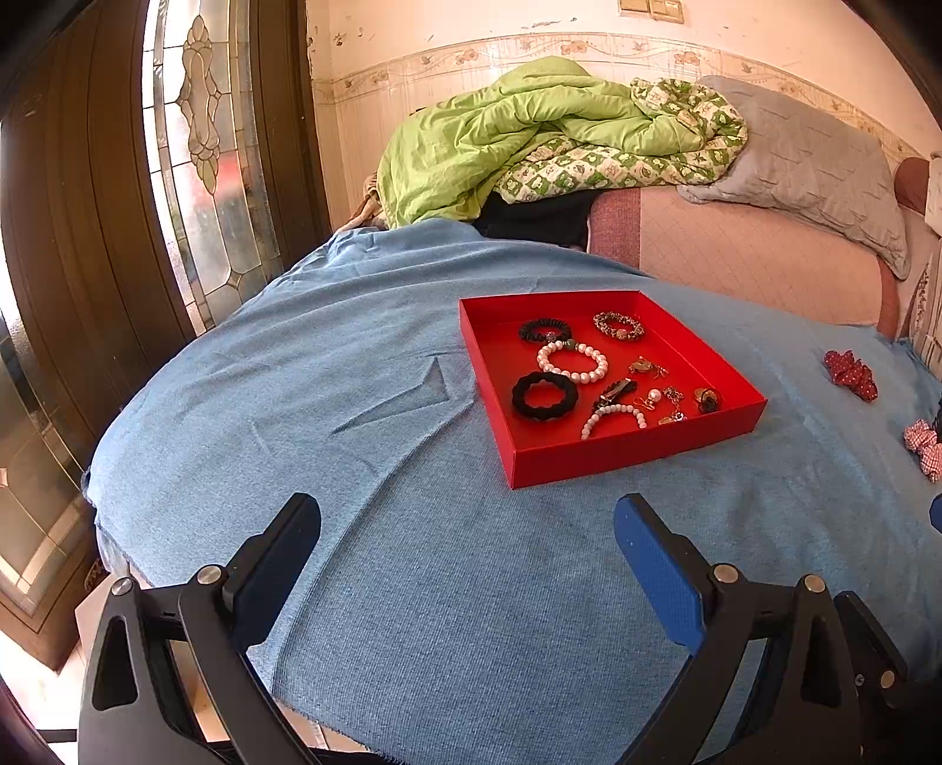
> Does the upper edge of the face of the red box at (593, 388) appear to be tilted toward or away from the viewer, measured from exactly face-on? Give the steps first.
Normal (right, down, forward): (-0.03, -0.81, -0.59)
Result: away from the viewer
